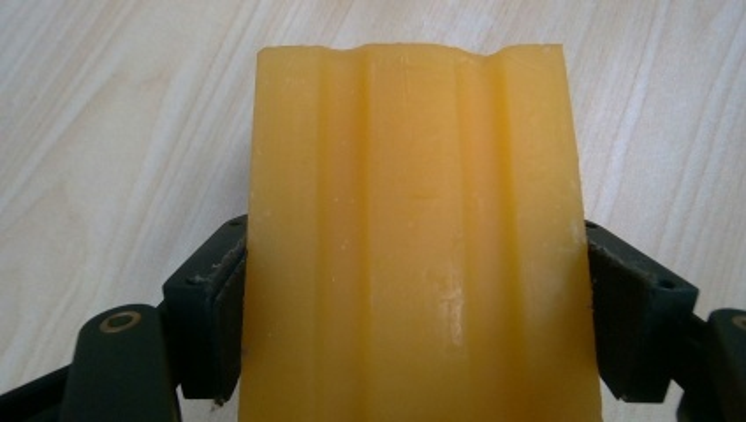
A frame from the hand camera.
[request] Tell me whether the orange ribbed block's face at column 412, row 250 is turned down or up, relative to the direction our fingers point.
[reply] up
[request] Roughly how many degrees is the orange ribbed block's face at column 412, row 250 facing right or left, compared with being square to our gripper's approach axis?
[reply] left by 1°
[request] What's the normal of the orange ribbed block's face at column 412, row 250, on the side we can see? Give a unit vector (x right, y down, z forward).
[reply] (-0.01, -0.17, -0.99)
